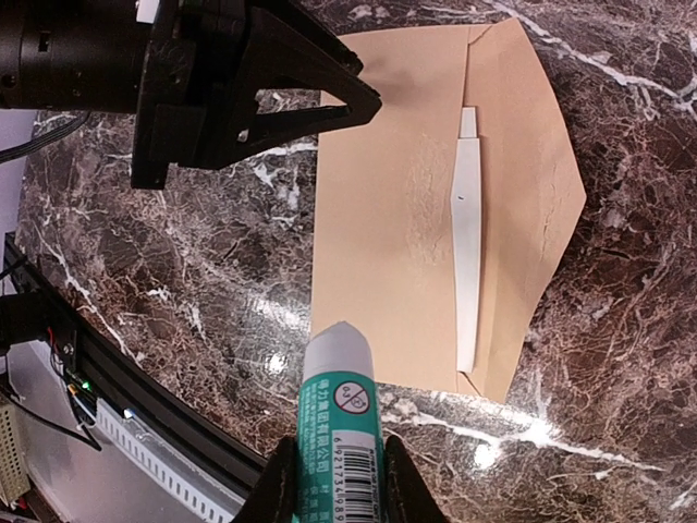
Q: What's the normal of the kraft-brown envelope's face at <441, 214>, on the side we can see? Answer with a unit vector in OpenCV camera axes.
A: (-0.39, 0.04, -0.92)
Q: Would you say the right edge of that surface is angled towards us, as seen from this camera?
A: Yes
